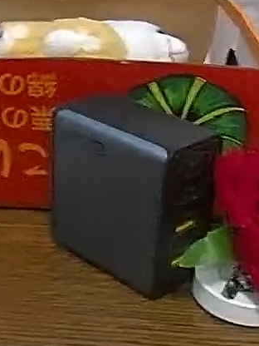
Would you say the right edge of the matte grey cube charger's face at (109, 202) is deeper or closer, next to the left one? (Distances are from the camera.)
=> closer
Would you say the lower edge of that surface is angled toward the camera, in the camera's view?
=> no
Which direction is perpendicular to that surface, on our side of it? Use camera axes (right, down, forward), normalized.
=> (-0.66, 0.26, -0.70)
